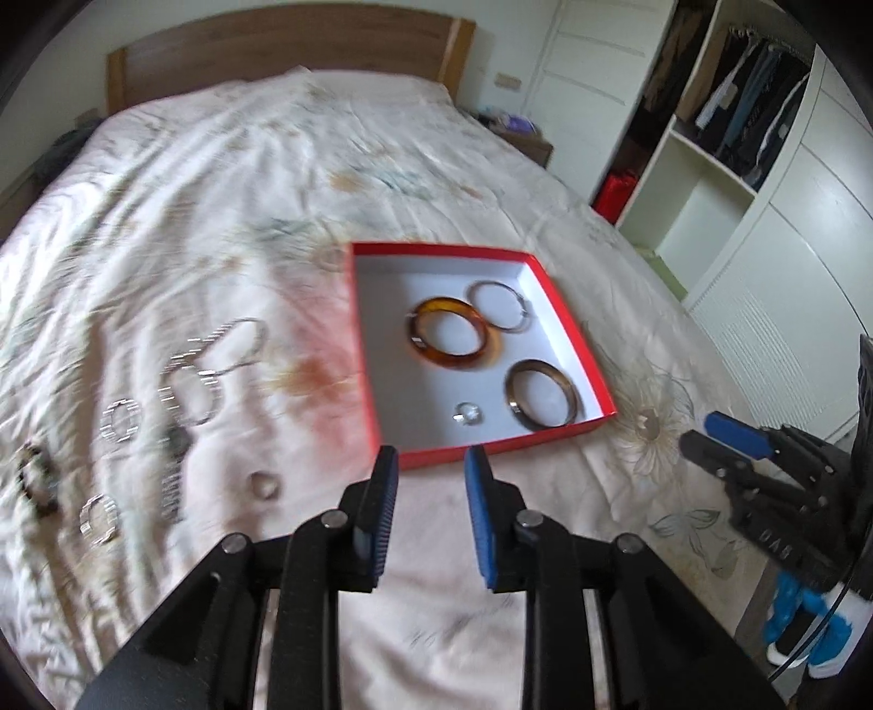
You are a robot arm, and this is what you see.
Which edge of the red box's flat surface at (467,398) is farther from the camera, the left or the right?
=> right
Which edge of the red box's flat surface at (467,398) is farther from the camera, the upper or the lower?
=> upper
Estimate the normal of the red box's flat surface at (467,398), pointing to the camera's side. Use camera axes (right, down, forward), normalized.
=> (0.24, -0.56, -0.79)
